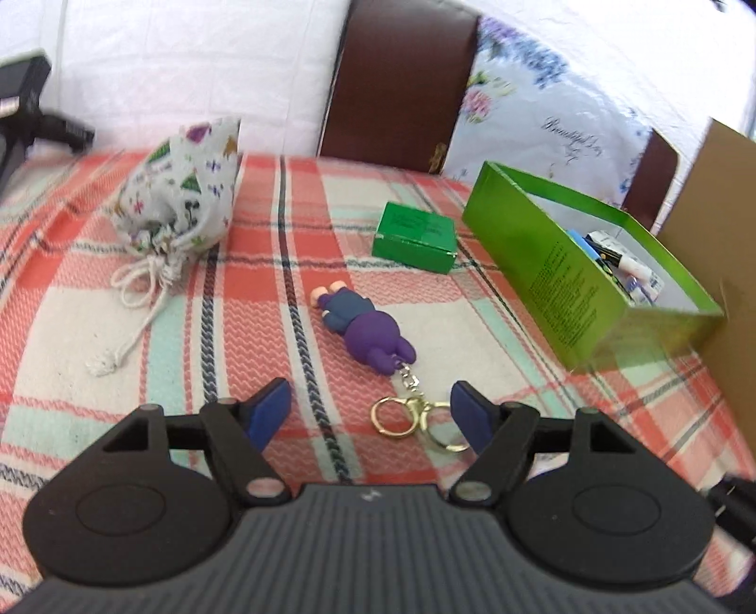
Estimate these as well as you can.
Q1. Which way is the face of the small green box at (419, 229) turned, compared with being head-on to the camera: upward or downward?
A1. Up.

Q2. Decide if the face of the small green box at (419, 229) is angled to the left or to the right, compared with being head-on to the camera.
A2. Right.

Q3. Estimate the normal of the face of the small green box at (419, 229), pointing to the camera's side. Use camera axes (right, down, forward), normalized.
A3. [0.20, -0.73, -0.66]

